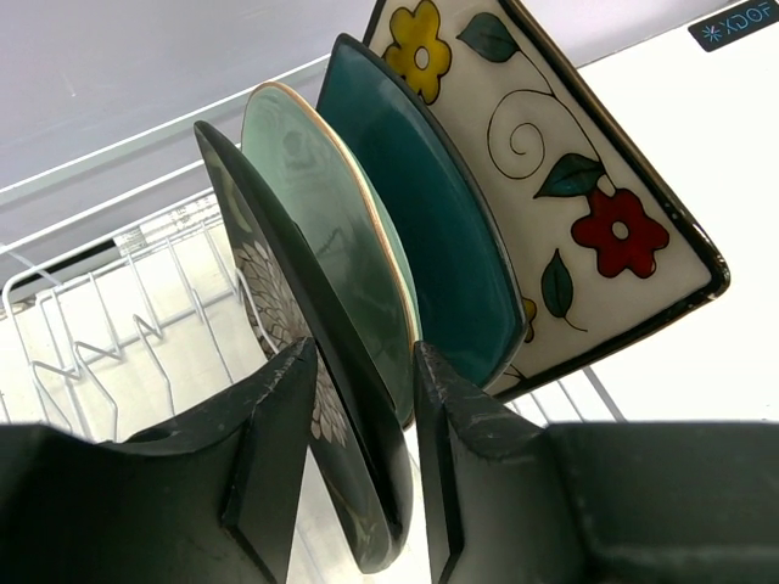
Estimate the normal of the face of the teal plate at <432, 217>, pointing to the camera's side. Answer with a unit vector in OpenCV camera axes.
(-0.75, 0.27, -0.60)
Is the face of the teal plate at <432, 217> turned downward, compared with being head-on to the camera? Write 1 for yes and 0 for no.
1
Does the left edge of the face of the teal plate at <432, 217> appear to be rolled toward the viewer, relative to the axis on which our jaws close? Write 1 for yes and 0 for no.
0
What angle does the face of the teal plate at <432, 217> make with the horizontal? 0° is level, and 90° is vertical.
64°
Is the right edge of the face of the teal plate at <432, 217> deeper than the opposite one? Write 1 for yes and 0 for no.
0
